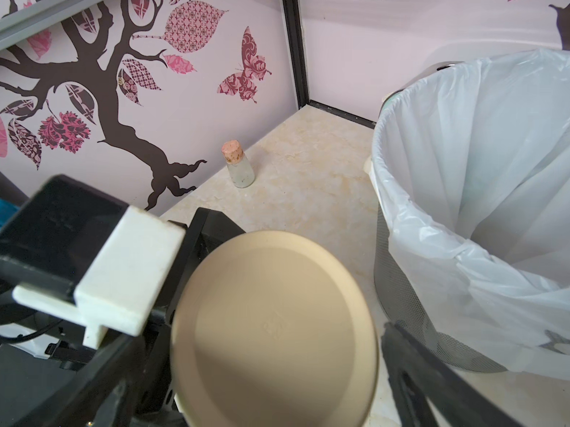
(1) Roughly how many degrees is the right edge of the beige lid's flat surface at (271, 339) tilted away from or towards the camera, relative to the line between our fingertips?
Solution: Away by 4 degrees.
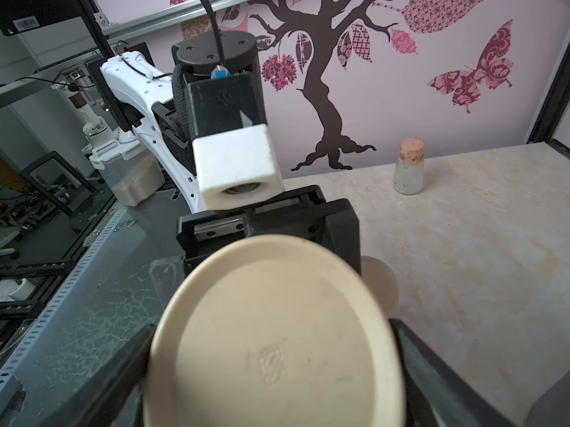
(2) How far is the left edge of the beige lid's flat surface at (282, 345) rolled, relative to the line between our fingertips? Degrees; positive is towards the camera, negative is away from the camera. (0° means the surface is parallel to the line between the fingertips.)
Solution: -3
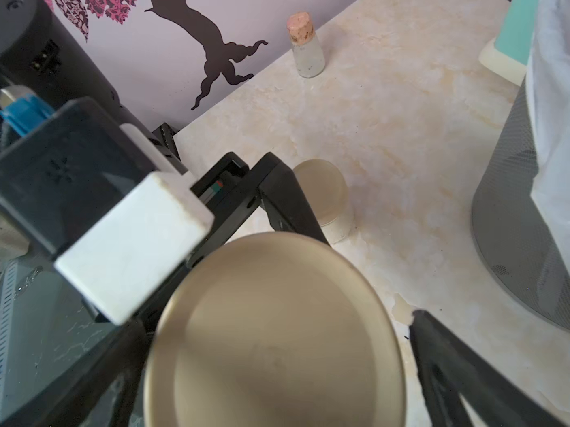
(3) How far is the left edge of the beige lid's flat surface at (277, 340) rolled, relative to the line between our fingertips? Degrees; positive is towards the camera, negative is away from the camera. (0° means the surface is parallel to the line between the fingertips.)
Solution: 1
